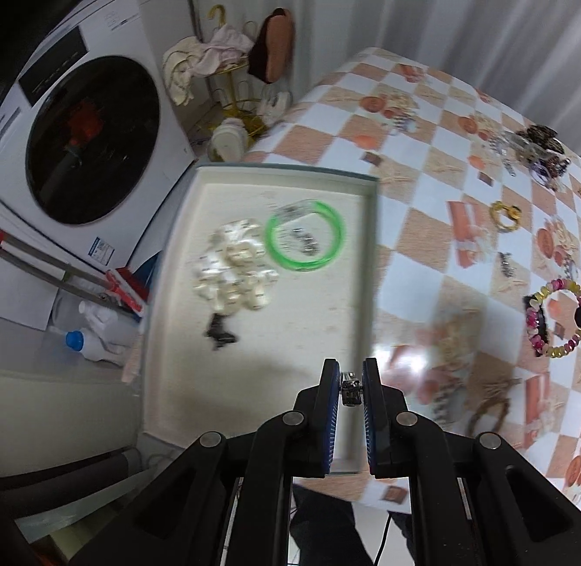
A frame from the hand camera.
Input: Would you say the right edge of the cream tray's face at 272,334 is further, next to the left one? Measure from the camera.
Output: No.
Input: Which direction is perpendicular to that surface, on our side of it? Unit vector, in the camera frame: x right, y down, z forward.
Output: x=-0.08, y=-0.30, z=-0.95
